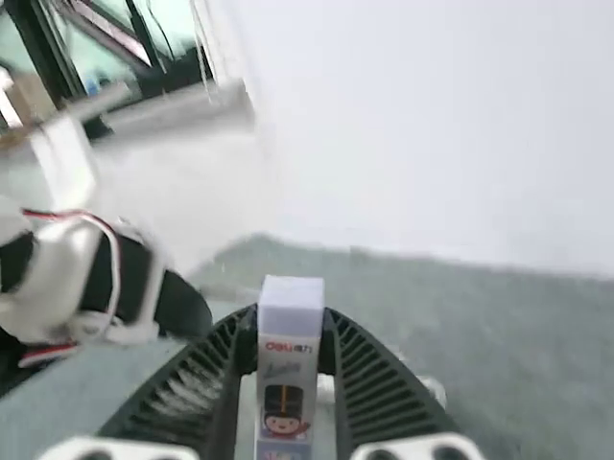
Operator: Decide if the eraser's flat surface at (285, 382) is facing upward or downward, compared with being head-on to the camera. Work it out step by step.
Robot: Normal (right, down, forward): [-0.09, 0.37, -0.93]
Result: down
